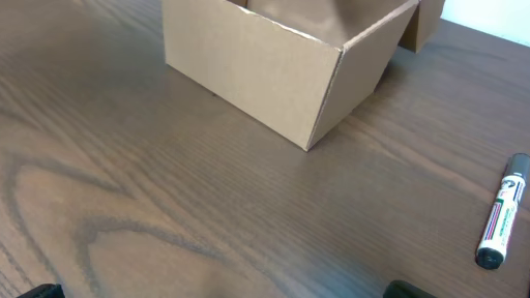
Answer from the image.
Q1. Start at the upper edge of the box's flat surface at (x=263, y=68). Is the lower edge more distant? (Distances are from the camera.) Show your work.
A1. Normal (right, down, forward): [-0.60, 0.50, -0.62]
Result: yes

